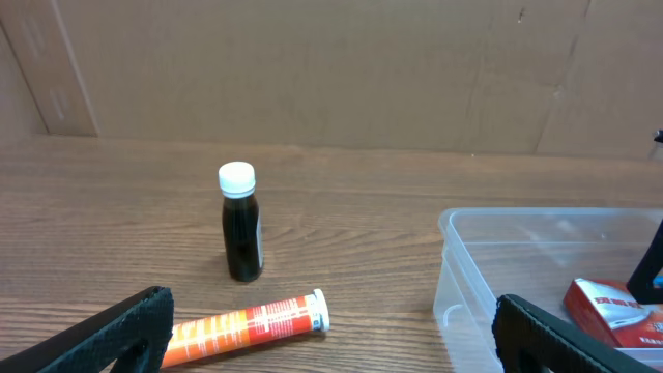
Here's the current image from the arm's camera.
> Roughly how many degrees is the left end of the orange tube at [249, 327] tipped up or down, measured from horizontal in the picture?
down by 14 degrees
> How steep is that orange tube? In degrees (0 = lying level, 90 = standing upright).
3 degrees
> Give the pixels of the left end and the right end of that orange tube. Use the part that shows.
[160, 349] and [326, 307]
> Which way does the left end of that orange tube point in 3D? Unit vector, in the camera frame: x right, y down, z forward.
(-0.96, 0.16, -0.25)
